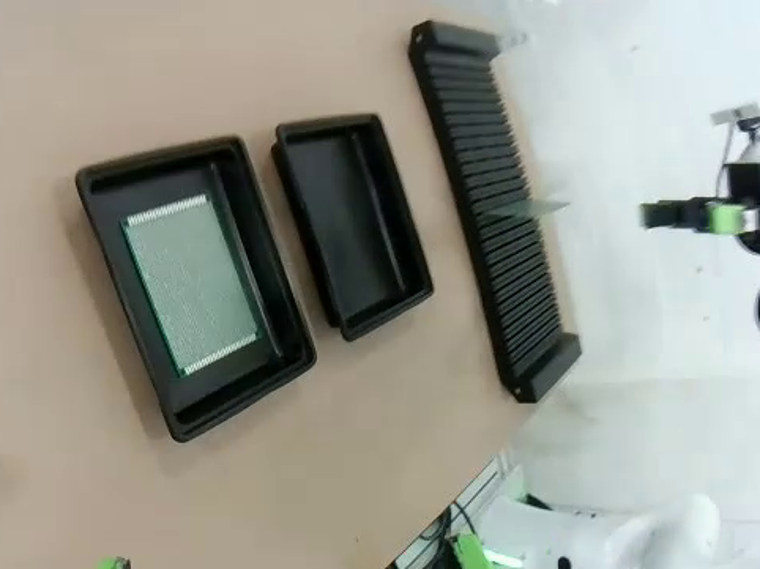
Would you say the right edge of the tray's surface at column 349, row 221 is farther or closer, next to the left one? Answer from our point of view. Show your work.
Normal (right, down, forward): (0.73, -0.13, -0.67)
Result: Farther.
